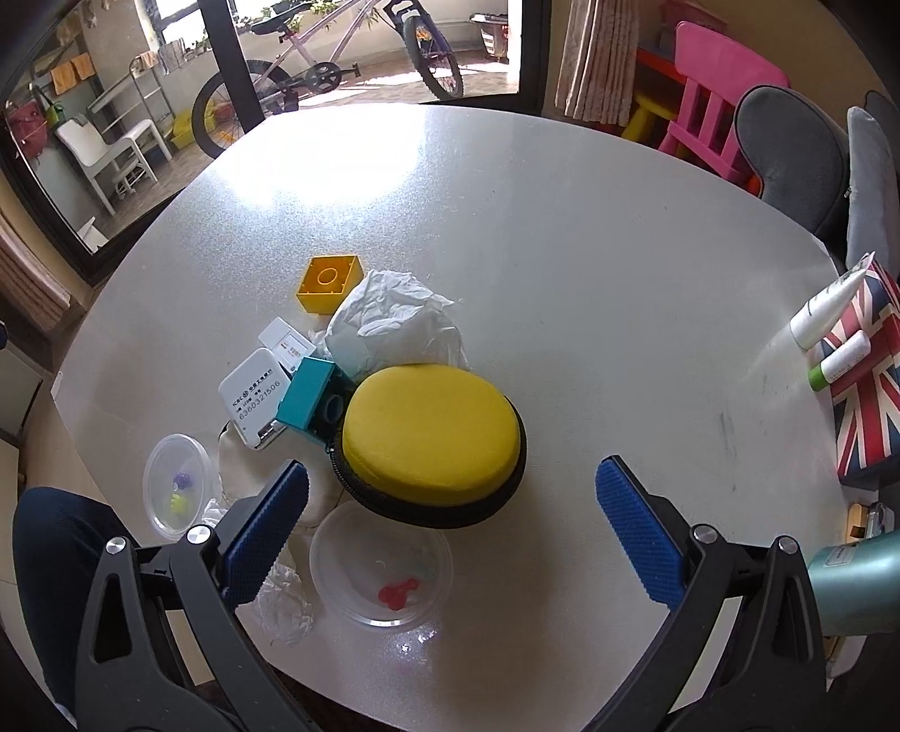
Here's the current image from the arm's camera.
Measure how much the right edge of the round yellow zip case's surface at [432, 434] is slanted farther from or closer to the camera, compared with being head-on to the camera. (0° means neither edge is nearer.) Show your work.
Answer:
Normal (right, down, forward): (0.10, -0.70, -0.71)
Result: 4° farther.
